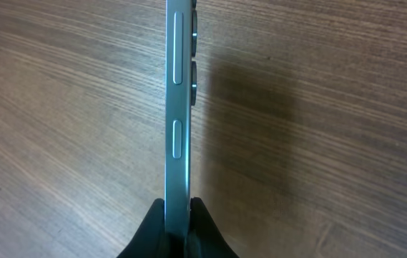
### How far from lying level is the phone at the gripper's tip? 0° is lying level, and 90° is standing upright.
4°

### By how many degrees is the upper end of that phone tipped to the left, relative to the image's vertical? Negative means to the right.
-1

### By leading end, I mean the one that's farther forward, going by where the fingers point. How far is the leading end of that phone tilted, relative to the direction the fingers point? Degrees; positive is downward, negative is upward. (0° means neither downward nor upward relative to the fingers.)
-64

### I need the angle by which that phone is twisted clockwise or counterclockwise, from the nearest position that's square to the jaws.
0°

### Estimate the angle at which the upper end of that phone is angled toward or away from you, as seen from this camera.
2° away from me

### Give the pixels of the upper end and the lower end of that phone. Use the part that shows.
column 180, row 0 and column 177, row 238

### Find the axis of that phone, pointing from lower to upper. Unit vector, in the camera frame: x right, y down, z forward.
x=0.01, y=-1.00, z=0.00

